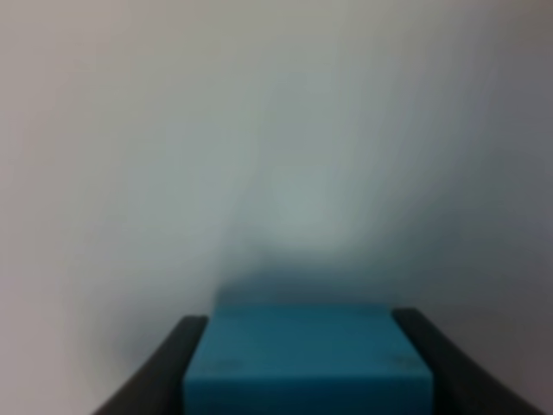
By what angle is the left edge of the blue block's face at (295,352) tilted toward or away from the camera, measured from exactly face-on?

1 deg toward

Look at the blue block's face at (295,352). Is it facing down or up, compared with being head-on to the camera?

Up

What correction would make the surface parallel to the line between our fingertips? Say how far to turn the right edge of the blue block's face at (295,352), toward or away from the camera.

0 deg

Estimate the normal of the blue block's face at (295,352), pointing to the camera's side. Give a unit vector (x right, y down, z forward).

(0.00, -0.99, -0.17)

